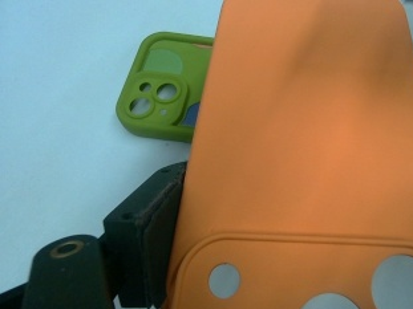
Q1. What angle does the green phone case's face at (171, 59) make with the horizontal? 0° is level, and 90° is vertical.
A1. 3°

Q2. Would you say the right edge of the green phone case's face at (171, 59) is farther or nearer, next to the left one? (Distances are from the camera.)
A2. Nearer

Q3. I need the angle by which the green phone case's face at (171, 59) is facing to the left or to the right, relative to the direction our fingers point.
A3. 7° right

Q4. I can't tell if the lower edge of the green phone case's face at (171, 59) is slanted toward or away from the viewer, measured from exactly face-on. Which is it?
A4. Toward

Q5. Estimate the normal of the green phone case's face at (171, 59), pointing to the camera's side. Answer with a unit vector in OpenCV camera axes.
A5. x=-0.15, y=-0.39, z=-0.91

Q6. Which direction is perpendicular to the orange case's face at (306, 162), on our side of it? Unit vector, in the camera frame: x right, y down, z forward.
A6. x=-0.21, y=-0.42, z=-0.89

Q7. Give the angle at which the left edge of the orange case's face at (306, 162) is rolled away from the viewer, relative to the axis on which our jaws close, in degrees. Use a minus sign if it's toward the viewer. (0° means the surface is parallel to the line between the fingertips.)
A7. -1

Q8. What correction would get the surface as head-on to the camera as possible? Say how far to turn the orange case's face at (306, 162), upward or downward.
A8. Turn it 23° down

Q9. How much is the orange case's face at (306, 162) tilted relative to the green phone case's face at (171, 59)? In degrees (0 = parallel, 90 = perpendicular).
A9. 4°

